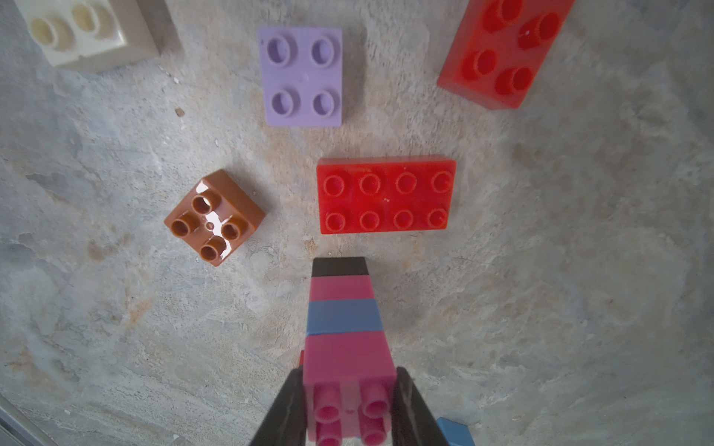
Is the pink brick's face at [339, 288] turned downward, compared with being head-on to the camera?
Nope.
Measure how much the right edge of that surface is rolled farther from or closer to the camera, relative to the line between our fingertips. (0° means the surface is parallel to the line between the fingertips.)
0°.
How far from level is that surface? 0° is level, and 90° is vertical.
89°.
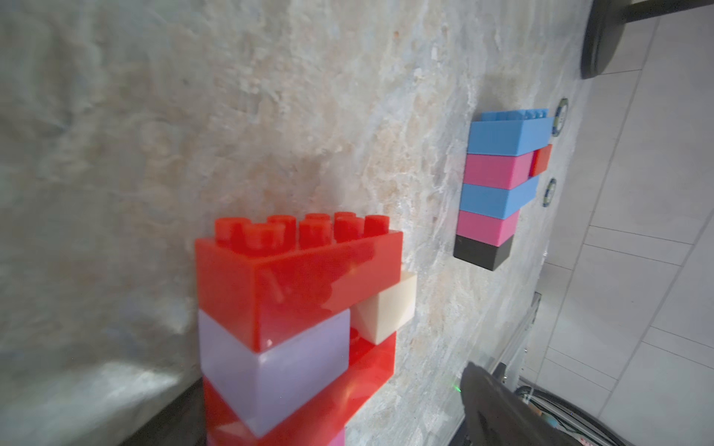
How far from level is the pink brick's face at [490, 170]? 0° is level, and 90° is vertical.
78°.
